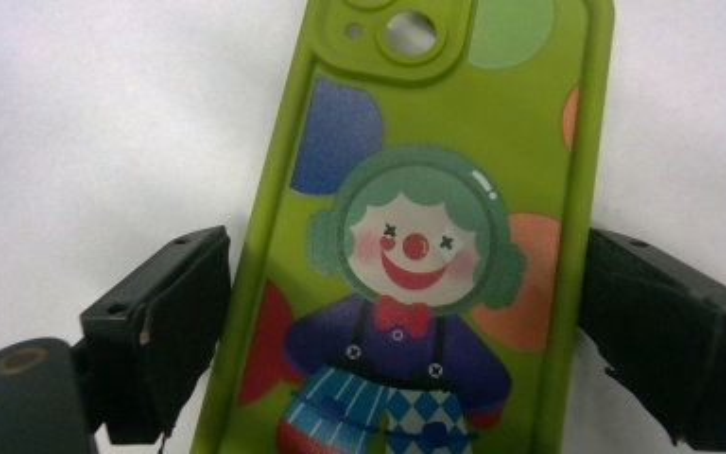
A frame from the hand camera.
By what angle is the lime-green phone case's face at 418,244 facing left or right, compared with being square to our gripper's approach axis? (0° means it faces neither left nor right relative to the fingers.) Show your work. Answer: Normal (right, down, forward): x=-0.04, y=-0.16, z=-0.99
Fingers: x=-0.01, y=-0.31, z=0.95
Result: left by 3°
